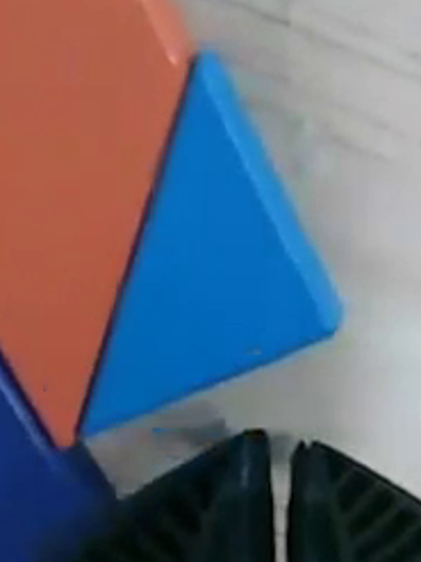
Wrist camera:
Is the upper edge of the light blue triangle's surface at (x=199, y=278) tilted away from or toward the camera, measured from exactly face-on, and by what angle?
16 deg toward

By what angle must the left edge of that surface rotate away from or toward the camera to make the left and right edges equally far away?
turn it 15 deg toward the camera

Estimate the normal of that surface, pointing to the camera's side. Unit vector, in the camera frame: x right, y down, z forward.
(-0.25, 0.27, -0.93)

